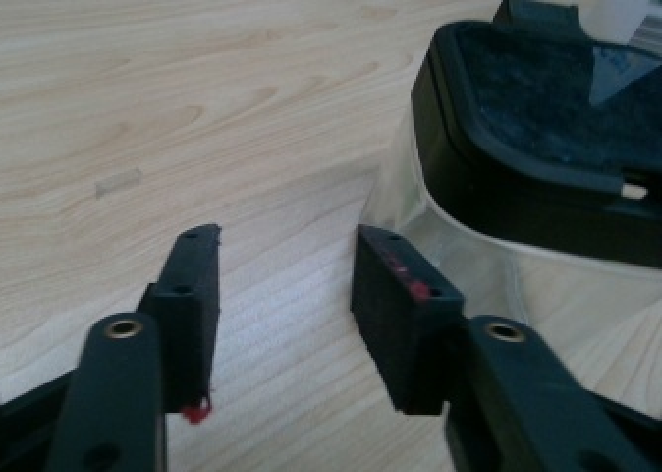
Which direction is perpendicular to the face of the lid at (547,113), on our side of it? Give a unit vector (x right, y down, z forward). x=0.22, y=-0.62, z=-0.75
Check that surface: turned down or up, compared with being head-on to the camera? up
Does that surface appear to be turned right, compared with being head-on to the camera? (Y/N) Y
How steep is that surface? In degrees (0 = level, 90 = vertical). 2 degrees
